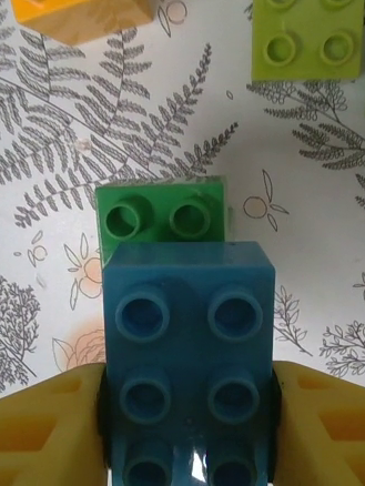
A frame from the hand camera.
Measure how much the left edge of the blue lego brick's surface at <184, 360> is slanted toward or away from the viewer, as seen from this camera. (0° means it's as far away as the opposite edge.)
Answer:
away from the viewer by 2°
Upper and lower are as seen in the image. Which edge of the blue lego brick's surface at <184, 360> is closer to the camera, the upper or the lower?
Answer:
the upper edge
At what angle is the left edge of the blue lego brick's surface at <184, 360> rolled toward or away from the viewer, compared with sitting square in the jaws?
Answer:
away from the viewer by 2°
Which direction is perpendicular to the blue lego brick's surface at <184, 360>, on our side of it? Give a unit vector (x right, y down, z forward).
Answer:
(-0.03, 0.18, -0.98)
